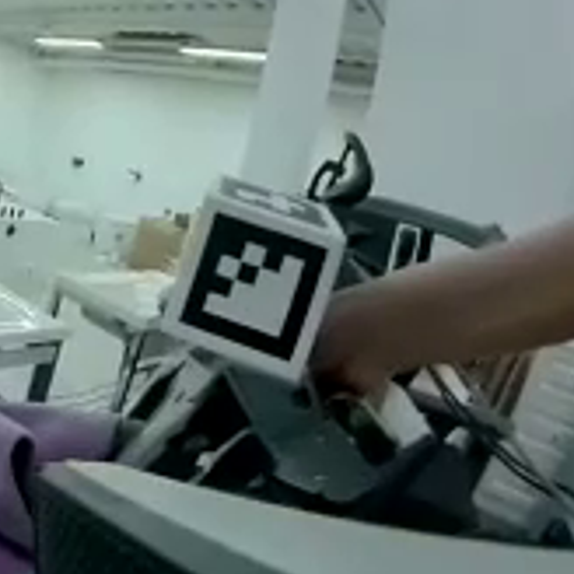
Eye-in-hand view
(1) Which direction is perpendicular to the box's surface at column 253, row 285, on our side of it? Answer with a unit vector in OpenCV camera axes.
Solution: x=0.15, y=0.02, z=-0.99
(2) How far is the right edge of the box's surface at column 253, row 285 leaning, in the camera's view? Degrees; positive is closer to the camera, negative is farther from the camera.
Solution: -6
